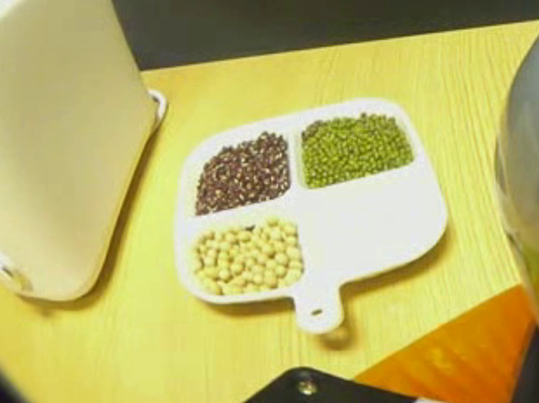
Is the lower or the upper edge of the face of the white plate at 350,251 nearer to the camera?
Lower.
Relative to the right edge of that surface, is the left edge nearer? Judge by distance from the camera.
No.
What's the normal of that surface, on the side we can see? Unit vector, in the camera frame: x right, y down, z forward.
x=-0.37, y=-0.68, z=-0.63
